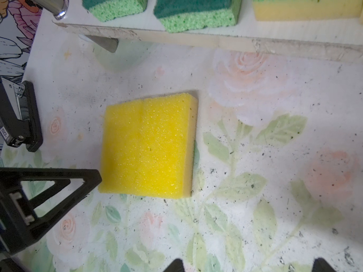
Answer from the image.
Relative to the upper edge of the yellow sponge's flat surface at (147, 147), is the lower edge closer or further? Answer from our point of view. Closer.
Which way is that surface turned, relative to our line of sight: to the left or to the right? To the left.
